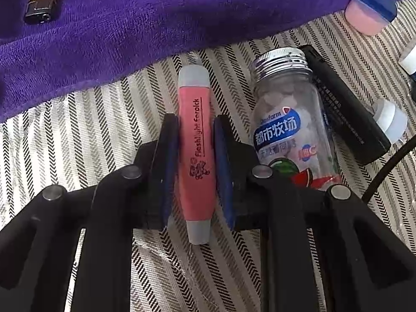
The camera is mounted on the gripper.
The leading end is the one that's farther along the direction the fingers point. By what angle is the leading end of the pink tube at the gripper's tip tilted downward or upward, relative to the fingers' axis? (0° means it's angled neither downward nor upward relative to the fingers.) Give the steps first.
Ends: upper 192,65; lower 199,244
Axis, lower to upper (right, down, forward): (-0.05, -0.99, 0.10)
Fingers: (-0.06, -0.61, 0.79)
Result: Upward by 46°
